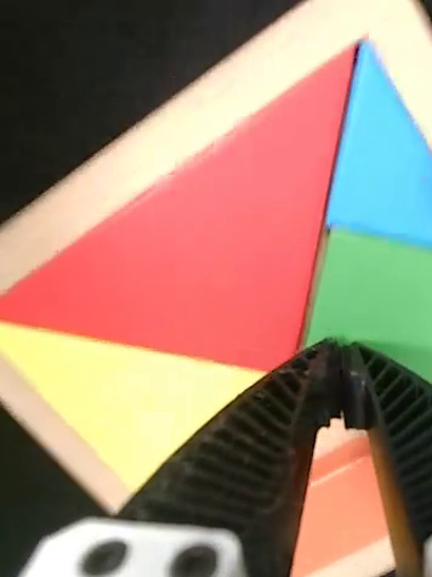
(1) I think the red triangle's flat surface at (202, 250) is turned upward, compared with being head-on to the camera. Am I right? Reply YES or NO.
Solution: NO
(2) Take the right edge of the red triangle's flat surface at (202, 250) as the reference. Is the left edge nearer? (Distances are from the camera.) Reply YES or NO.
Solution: NO
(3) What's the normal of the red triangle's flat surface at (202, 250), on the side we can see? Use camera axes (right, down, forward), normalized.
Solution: (-0.23, 0.39, -0.89)
